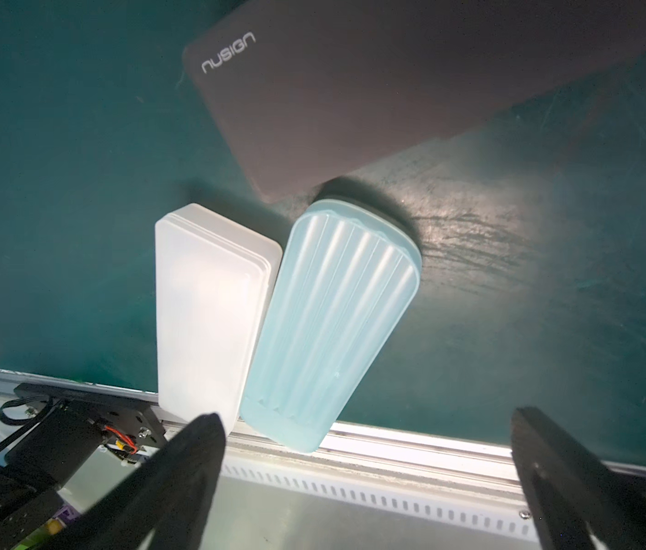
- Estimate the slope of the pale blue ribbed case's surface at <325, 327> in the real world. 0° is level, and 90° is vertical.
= 2°
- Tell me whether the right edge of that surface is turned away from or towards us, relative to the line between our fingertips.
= towards
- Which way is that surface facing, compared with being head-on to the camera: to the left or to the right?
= left
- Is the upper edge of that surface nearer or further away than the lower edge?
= nearer
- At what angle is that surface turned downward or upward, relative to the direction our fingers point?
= 3° down
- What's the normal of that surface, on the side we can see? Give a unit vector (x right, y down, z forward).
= [-0.33, 0.50, -0.80]
